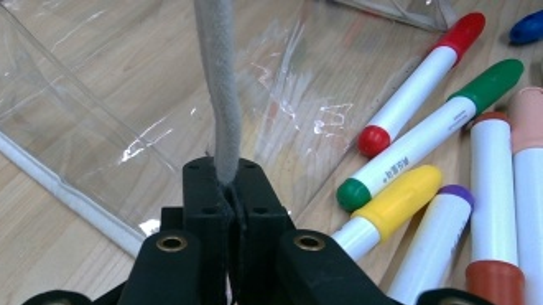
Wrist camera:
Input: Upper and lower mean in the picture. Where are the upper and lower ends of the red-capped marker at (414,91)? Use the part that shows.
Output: (480,13) and (362,153)
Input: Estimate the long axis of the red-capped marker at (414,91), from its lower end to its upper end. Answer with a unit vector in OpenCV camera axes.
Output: x=0.58, y=-0.60, z=0.55
